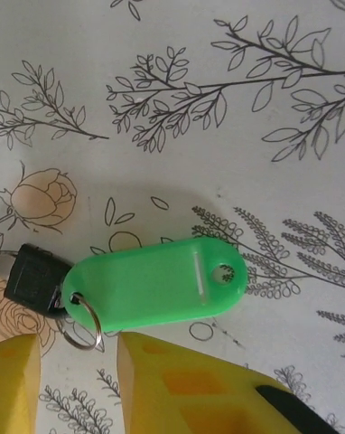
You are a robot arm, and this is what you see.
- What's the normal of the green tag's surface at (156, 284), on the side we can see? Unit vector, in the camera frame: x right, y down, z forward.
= [0.13, 0.08, -0.99]
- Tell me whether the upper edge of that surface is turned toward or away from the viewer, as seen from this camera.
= toward the viewer
